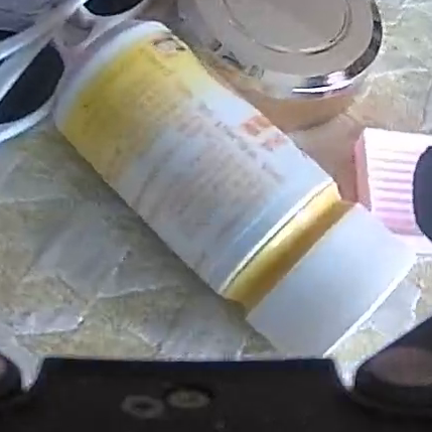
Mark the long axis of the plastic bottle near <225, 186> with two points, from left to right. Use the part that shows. <89, 47> and <364, 321>
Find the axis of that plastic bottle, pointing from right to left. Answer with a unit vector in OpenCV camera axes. x=-0.69, y=-0.71, z=0.16
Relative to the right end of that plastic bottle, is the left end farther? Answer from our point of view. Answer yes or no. Yes.
